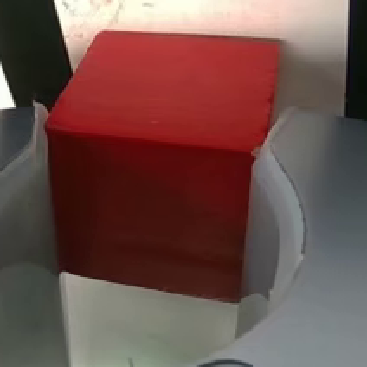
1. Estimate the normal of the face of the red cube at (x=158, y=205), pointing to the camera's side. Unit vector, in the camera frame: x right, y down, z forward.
[-0.20, 0.51, -0.84]
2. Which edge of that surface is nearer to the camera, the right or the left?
Right
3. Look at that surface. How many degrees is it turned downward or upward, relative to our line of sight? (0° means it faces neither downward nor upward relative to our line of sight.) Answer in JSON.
{"direction": "down", "degrees": 33}
